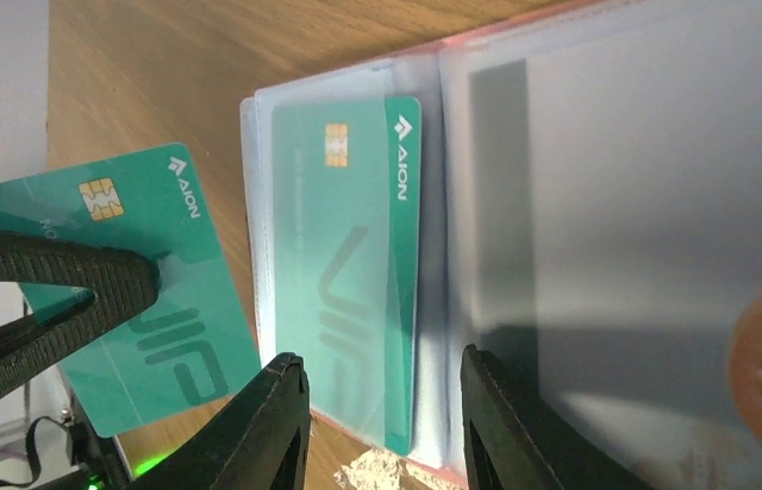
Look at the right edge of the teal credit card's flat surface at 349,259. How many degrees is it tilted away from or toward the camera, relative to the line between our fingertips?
Toward by 44°
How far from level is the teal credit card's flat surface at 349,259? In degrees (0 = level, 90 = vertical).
1°
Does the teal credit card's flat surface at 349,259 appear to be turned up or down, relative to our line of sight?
Down
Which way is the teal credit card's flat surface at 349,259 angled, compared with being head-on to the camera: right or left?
Left
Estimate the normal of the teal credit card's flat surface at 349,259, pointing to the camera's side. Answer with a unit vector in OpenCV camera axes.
[-0.70, 0.14, -0.70]
